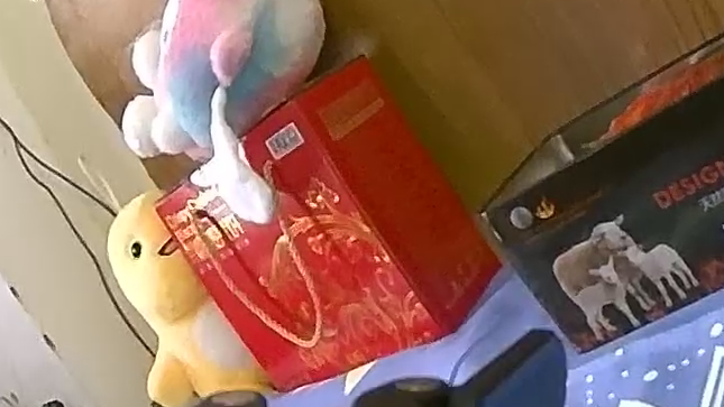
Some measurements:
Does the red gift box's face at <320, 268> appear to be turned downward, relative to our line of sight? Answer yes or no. yes
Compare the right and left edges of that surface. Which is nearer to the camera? the right edge
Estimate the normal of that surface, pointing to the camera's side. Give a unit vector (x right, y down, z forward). x=-0.52, y=0.41, z=-0.75
